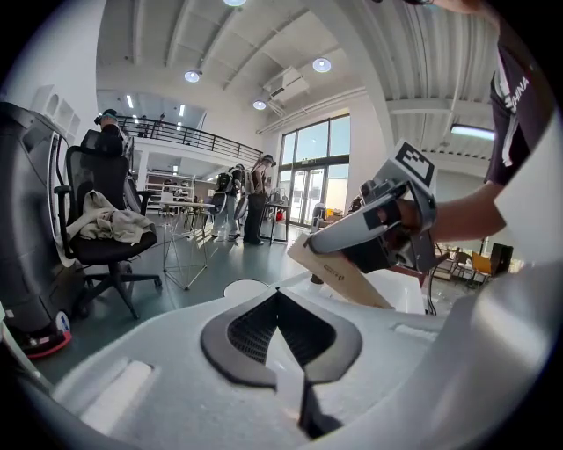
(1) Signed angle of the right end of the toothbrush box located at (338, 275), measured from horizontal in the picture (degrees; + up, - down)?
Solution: -33
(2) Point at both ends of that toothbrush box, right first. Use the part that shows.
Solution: (391, 309) and (291, 244)
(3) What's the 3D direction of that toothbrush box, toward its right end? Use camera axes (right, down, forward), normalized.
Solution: (0.82, 0.56, -0.11)
